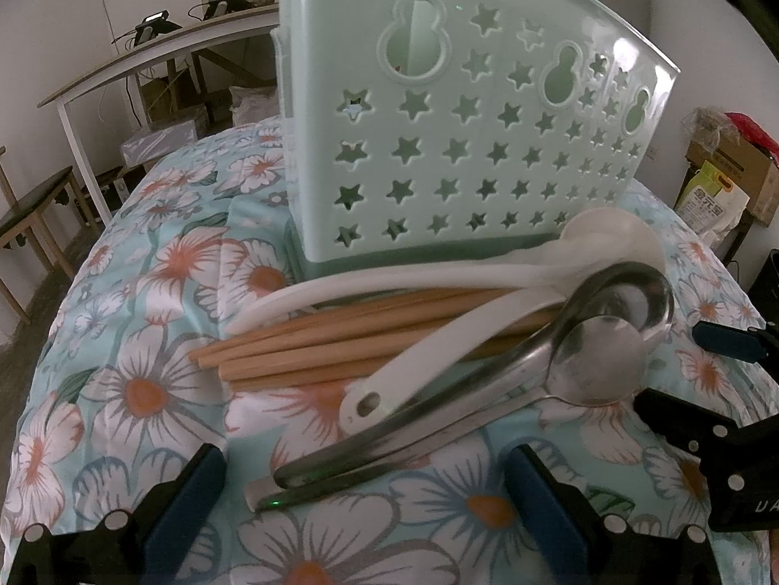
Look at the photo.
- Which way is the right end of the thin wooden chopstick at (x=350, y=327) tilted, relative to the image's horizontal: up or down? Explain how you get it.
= Ends: right (x=505, y=296); left (x=196, y=362)
Result: up
